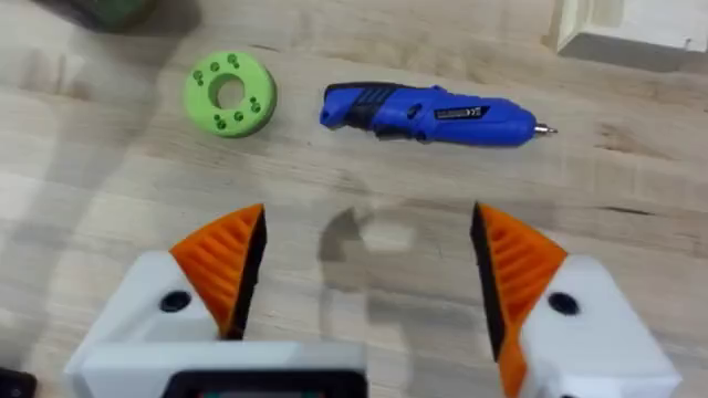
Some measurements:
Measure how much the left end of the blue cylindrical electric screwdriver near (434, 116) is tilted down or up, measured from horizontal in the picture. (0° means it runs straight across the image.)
8° up
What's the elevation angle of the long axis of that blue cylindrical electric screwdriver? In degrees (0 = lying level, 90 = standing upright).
3°
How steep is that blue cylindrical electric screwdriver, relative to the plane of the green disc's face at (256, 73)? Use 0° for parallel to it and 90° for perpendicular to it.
3°
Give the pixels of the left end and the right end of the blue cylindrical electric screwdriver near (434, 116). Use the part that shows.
(322, 100) and (556, 132)
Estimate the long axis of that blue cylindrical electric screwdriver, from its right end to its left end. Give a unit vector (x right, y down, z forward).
[-0.98, -0.16, 0.10]
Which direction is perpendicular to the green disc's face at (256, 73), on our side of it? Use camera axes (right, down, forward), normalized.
[-0.05, -0.07, -1.00]
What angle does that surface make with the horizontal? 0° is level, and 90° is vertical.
0°
